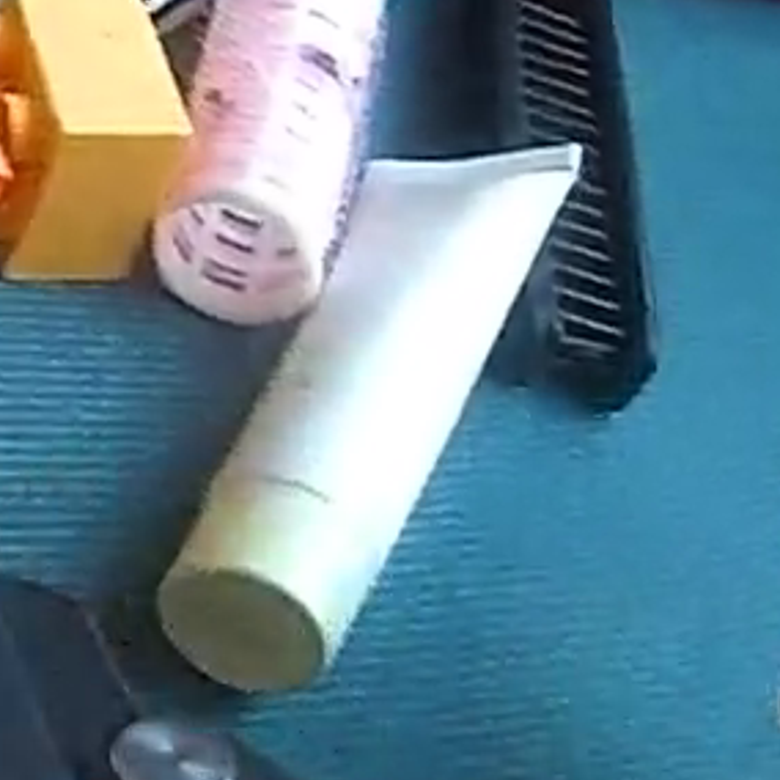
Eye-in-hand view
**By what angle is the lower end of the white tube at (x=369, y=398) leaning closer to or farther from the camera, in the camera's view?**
49° closer to the camera

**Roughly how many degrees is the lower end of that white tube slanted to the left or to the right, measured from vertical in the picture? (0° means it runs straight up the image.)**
28° to the left

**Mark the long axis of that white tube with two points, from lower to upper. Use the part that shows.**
(x=211, y=675) and (x=506, y=110)

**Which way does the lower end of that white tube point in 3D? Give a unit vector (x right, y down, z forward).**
x=-0.31, y=0.61, z=-0.73

